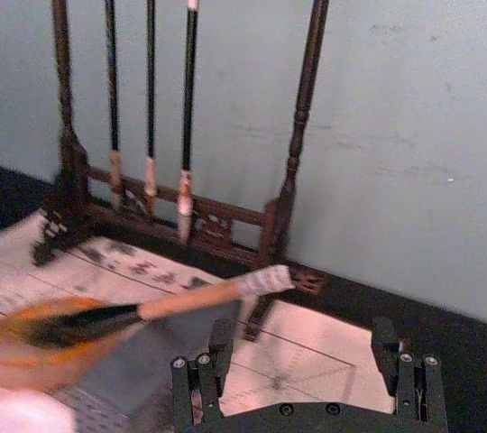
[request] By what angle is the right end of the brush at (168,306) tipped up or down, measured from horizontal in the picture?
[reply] Up by 14°.
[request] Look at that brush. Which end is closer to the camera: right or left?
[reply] Right.
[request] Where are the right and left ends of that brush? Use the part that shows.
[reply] (291,275) and (7,346)
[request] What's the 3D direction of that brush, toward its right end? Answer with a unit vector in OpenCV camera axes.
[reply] (0.87, -0.28, -0.40)
